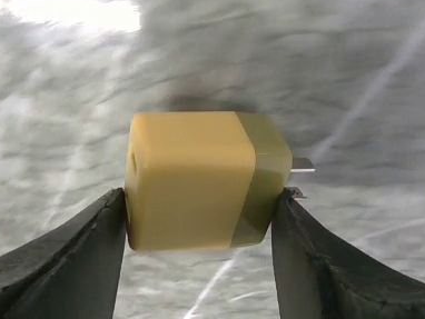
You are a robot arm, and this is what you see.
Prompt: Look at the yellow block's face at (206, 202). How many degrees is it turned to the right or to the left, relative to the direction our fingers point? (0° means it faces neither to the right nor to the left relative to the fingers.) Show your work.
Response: Normal (right, down, forward): x=0.12, y=0.62, z=-0.77
Fingers: x=0.01, y=-0.78, z=0.62
Result: To the right by 8 degrees

